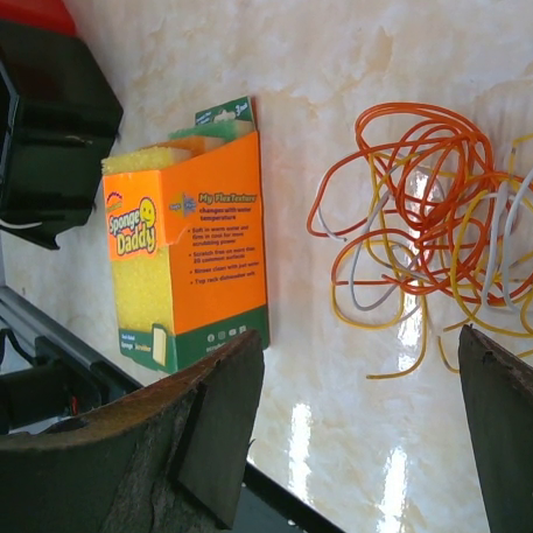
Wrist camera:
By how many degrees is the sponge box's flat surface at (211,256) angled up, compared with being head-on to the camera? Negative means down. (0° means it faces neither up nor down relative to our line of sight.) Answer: -3
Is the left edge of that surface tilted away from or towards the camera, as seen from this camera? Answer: Towards the camera.
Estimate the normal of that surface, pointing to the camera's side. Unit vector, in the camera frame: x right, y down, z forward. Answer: x=0.63, y=0.06, z=-0.78
